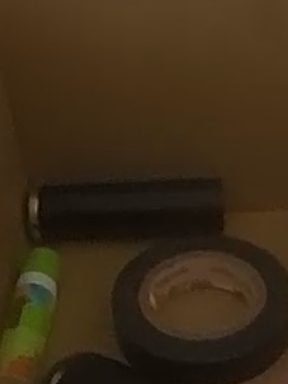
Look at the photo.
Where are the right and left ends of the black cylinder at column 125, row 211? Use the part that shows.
column 225, row 208 and column 25, row 213
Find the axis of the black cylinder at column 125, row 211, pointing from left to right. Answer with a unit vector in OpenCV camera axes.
(1.00, -0.02, -0.07)
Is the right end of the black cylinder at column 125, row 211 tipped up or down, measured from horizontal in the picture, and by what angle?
Up by 1 deg
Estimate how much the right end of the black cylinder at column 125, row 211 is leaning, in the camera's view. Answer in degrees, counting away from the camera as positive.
-5
